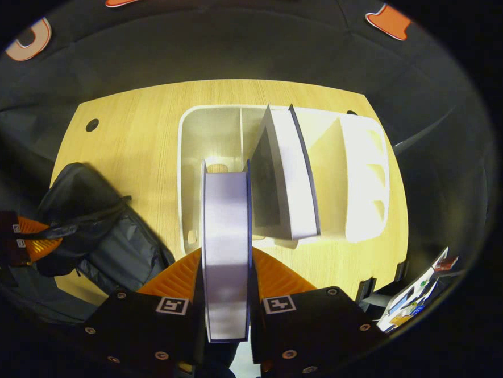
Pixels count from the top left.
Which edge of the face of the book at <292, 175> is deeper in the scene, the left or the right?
right

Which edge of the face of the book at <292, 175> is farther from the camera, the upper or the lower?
upper

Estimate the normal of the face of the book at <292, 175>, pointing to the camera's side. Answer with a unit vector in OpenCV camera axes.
(0.09, -0.29, -0.95)

